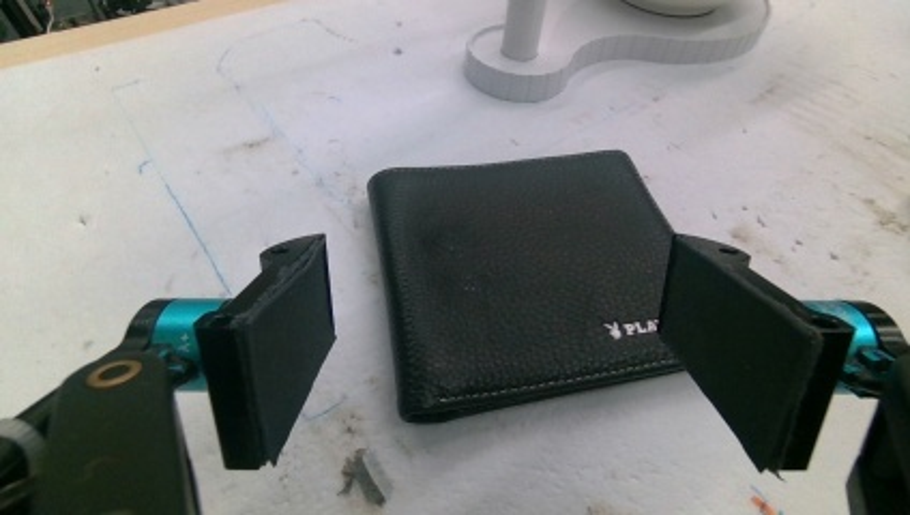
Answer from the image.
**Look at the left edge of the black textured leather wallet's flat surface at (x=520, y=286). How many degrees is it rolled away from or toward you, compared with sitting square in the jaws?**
toward me by 3 degrees

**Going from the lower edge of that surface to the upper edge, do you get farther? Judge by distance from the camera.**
yes

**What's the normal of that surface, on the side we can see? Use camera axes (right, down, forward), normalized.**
(0.06, -0.59, -0.81)

